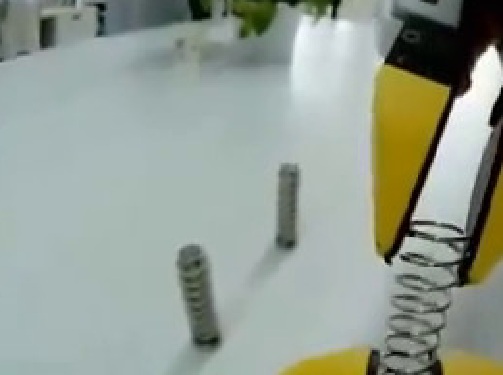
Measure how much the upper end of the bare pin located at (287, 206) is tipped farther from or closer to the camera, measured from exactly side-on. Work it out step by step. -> Ends: upper (290, 164); lower (286, 249)
Axis, lower to upper (right, down, forward): x=0.01, y=-0.89, z=-0.46
Result: closer by 30 deg
